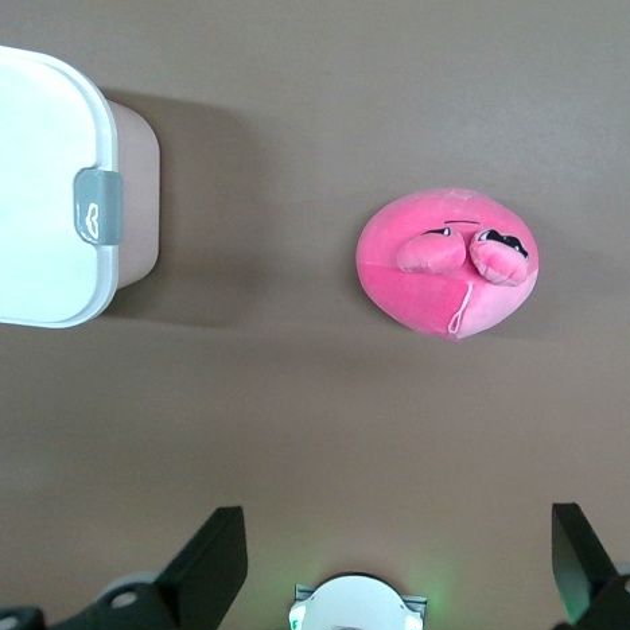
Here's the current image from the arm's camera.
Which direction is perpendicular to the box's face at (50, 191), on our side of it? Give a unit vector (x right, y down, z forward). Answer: x=-0.17, y=0.22, z=-0.96
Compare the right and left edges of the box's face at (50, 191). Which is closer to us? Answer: Right
